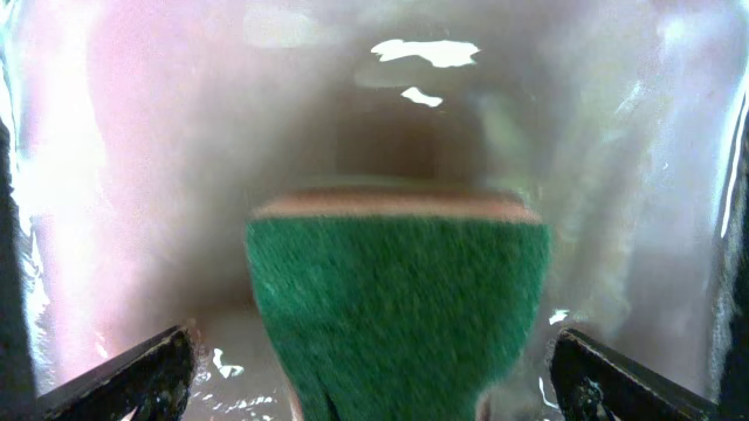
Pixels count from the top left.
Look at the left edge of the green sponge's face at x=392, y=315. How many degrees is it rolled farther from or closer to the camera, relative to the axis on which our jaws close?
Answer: Farther from the camera by 2 degrees.
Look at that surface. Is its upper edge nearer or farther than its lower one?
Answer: Nearer.
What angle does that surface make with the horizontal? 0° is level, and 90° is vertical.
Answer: 4 degrees.
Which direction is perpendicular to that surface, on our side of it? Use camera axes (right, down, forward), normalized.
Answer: [-0.03, 0.23, -0.97]
